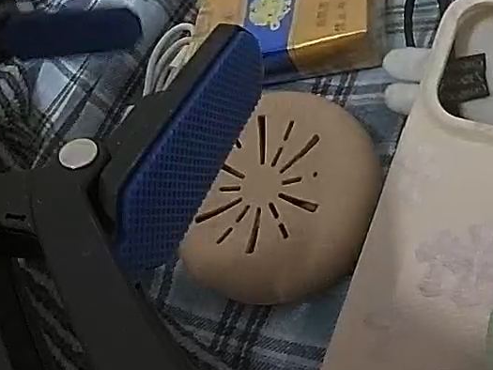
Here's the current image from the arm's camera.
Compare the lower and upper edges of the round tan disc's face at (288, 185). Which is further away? upper
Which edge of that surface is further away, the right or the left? left
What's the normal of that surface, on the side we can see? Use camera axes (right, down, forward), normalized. (-0.53, -0.38, -0.76)
